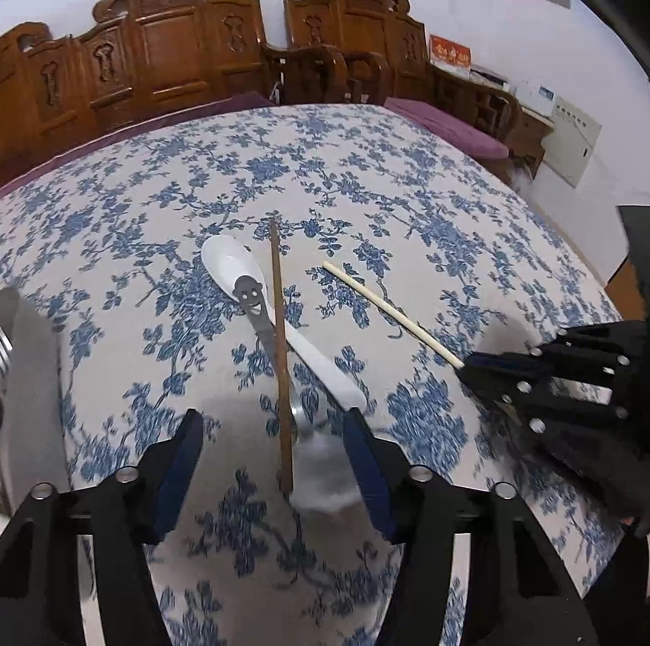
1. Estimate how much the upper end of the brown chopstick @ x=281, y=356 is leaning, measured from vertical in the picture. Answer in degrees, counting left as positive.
3
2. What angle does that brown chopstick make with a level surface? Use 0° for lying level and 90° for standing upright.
0 degrees
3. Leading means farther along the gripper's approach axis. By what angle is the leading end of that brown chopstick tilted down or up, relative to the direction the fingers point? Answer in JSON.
{"direction": "up", "degrees": 43}
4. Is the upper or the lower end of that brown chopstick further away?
Upper
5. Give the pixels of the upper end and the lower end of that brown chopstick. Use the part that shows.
x=273, y=217 and x=288, y=495
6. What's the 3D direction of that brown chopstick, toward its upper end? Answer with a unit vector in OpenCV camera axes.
x=-0.13, y=-0.82, z=0.56
